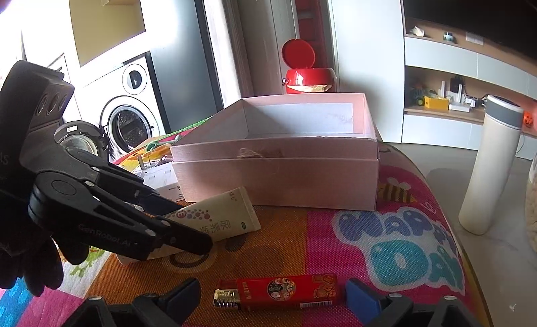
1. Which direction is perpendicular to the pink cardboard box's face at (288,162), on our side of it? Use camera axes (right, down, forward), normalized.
[-0.28, 0.42, -0.86]
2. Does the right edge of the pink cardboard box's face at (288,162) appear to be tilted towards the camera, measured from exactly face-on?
Yes.
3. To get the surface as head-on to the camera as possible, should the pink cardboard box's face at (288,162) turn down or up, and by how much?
Turn it up by 25°.
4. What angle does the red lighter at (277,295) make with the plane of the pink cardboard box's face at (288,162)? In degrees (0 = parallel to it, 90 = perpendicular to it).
15°.
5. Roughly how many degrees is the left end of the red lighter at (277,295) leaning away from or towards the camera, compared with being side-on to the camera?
Away from the camera by 7°.
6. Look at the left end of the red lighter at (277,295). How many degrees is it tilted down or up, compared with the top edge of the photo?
Down by 5°.
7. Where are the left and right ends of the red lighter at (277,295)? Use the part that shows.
(213,299) and (341,287)
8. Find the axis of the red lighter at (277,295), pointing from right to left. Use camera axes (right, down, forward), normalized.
[-0.99, 0.14, 0.09]
